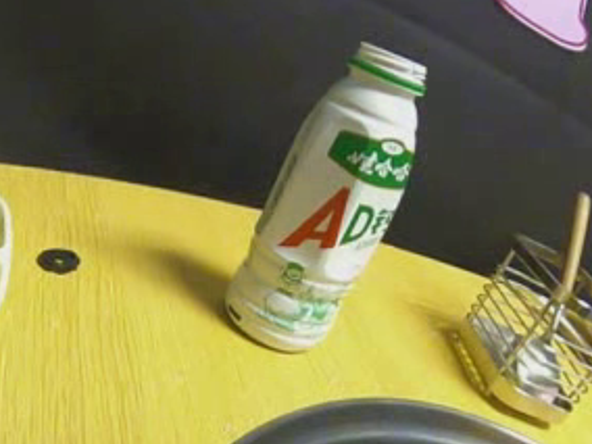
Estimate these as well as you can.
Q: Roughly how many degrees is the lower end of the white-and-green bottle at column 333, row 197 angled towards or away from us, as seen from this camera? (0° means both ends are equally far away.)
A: 9 degrees away.
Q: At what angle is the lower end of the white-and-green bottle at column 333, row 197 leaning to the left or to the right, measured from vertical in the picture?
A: 24 degrees left.
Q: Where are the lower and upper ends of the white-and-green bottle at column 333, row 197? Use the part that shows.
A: column 263, row 343 and column 391, row 52
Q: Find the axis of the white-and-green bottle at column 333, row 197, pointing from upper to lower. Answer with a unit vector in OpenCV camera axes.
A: x=-0.38, y=0.90, z=0.21
